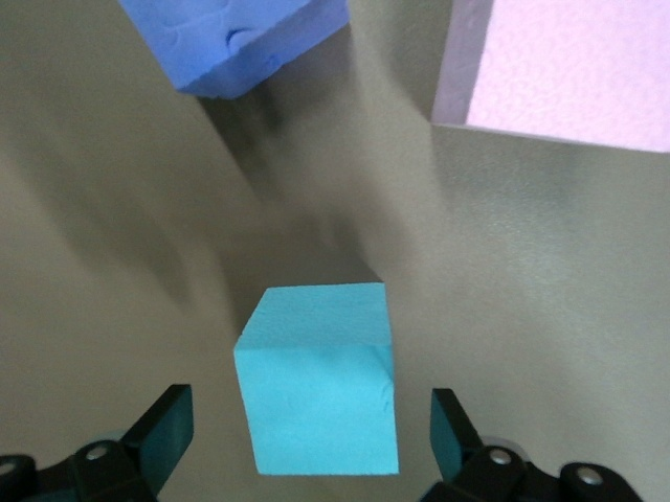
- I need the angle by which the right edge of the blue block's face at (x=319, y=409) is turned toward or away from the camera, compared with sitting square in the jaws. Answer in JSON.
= {"direction": "toward", "degrees": 5}
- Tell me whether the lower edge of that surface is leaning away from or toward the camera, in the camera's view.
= away
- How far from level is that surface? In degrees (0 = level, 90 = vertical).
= 1 degree
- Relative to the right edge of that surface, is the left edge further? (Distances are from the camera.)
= yep
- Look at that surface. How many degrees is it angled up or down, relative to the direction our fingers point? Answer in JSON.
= {"direction": "down", "degrees": 13}
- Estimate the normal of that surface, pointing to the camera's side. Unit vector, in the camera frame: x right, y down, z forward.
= [-0.08, 0.29, -0.95]
